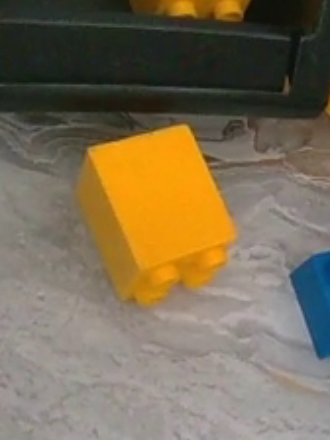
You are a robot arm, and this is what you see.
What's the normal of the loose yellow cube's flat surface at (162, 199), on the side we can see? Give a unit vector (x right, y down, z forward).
(0.20, -0.36, -0.91)
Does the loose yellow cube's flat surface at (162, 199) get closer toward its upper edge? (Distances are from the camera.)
No
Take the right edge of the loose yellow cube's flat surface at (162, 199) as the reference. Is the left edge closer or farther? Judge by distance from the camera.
Closer
